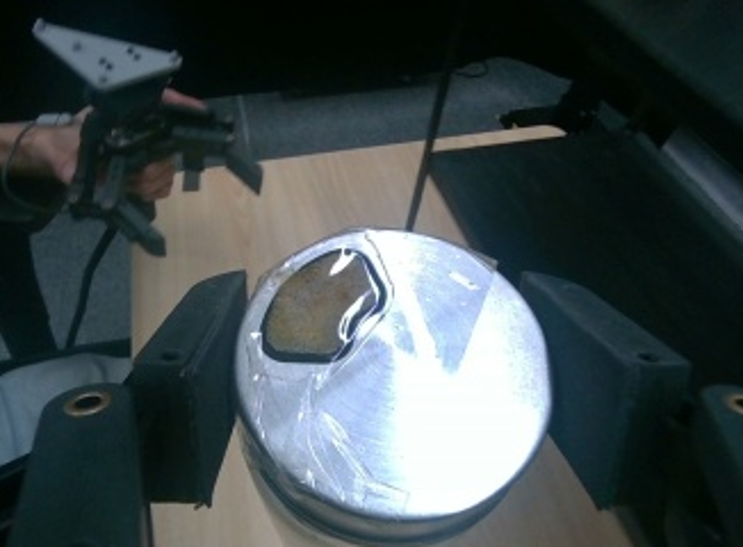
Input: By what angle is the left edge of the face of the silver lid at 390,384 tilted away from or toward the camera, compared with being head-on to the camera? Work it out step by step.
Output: Normal (right, down, forward): [0.06, -0.55, -0.83]
Result: 6 deg toward
